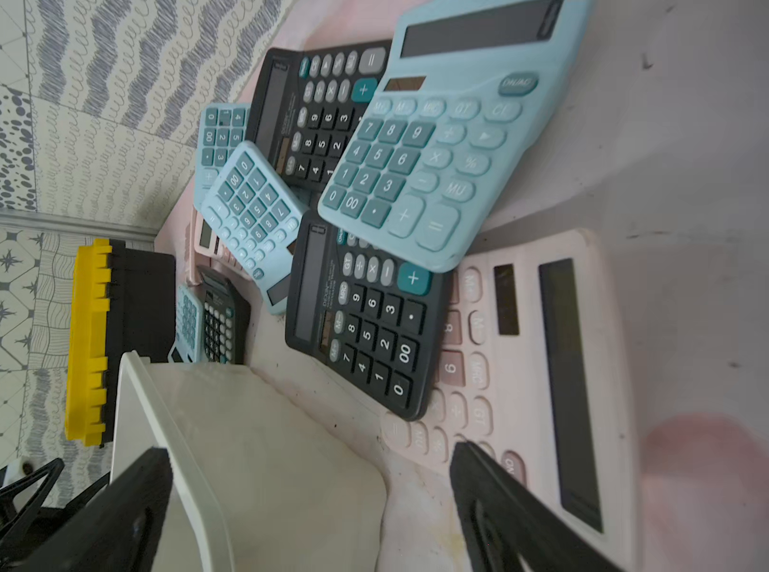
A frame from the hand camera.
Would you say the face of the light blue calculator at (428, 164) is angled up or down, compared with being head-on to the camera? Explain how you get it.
Normal (right, down, forward): (-0.48, -0.29, -0.83)
Result: Up.
